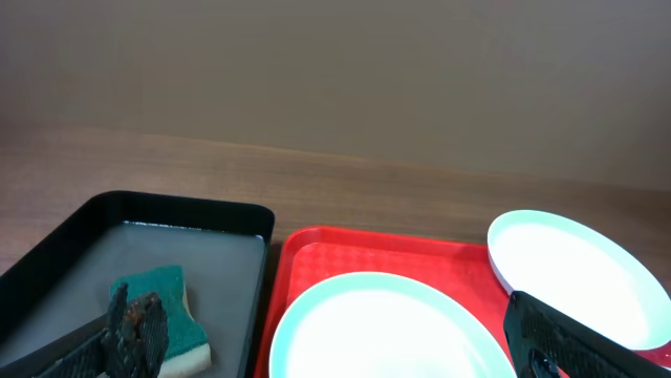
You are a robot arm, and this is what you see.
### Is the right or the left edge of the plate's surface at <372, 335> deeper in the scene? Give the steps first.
Normal (right, down, forward): (0.16, -0.84, -0.52)
Result: the right edge

